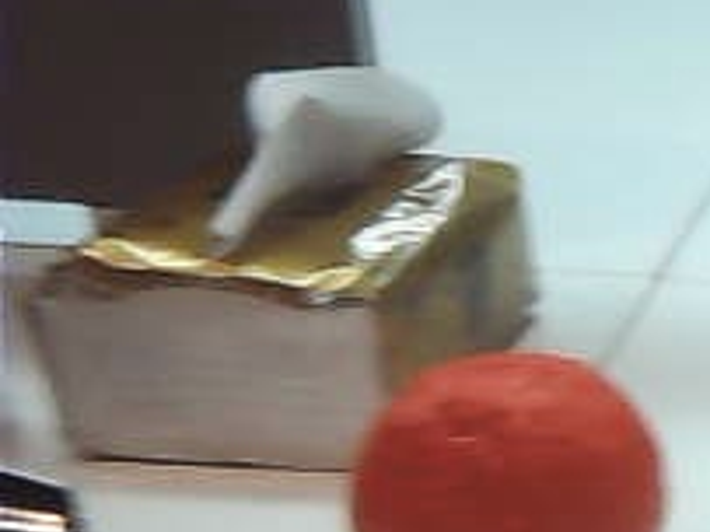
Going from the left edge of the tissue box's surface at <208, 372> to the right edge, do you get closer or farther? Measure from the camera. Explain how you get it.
Normal (right, down, forward): [-0.38, 0.34, -0.86]
Result: closer

